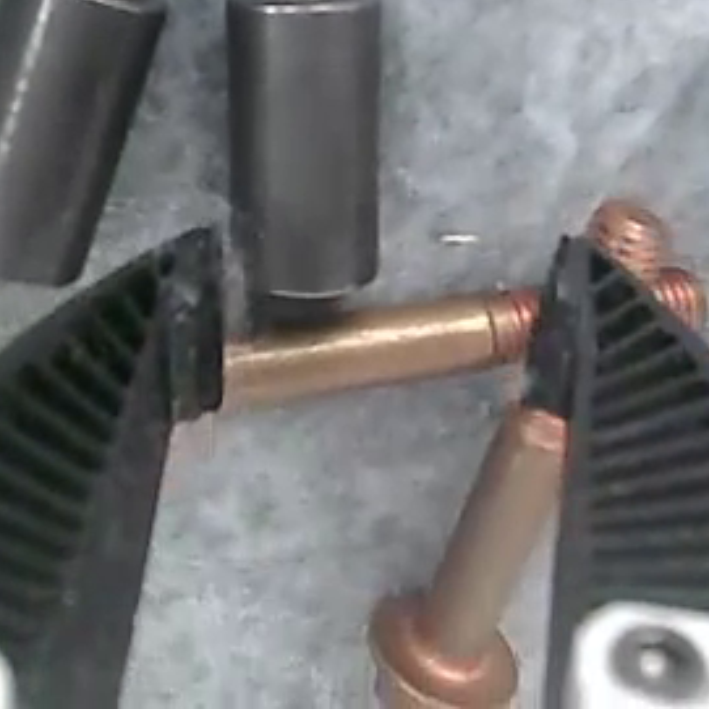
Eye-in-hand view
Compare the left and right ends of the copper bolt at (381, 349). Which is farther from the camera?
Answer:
The right end.
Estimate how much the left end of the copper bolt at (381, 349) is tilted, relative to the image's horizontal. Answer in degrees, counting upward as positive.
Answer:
-12
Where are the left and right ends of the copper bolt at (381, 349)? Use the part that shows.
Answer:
(219, 383) and (543, 317)
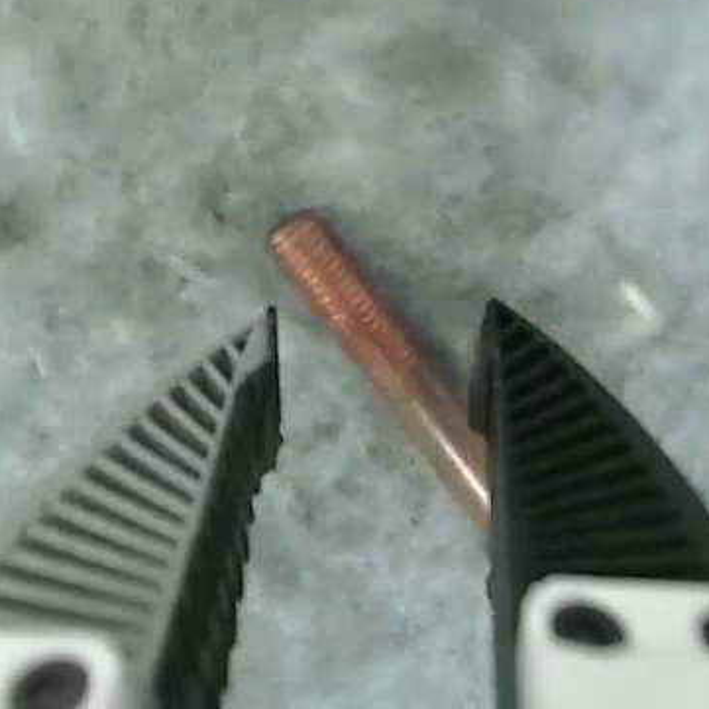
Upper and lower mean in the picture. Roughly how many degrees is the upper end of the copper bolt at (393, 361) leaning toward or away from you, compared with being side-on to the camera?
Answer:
15° toward me.
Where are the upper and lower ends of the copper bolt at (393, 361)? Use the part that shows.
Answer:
(289, 218) and (502, 513)
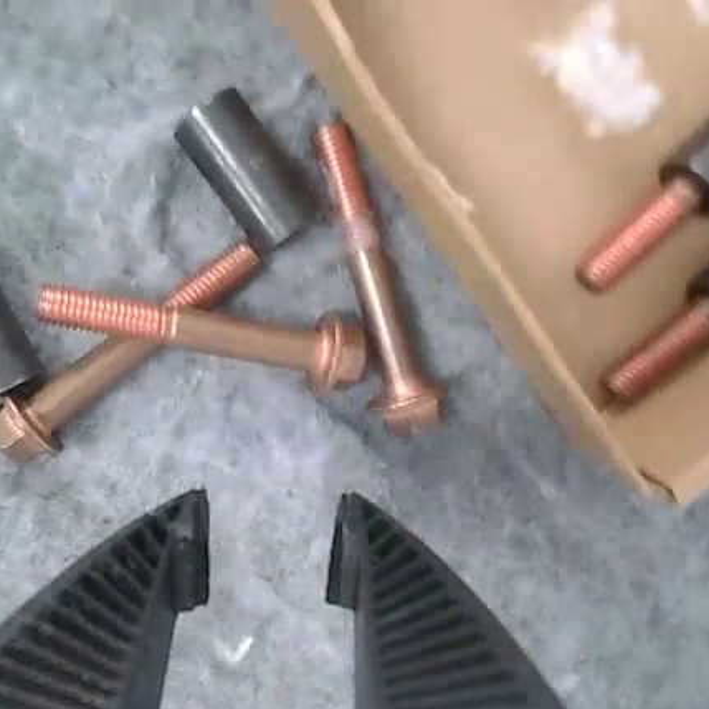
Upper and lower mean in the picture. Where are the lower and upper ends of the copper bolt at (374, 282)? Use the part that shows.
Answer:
(417, 432) and (328, 123)
